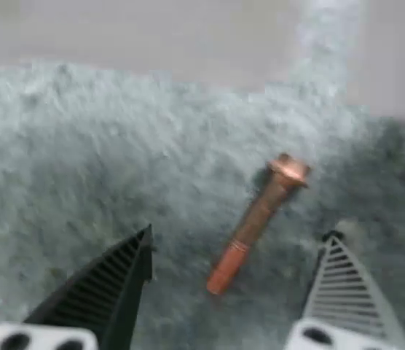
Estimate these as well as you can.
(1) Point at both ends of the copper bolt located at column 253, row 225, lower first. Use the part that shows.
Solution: column 209, row 292 and column 297, row 159
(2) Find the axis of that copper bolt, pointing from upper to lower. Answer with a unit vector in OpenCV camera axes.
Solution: x=-0.50, y=0.85, z=0.18
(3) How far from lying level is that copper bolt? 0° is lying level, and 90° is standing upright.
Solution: 2°
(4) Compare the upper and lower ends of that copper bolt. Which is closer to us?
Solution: Upper
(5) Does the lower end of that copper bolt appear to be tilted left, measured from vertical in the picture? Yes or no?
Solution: Yes
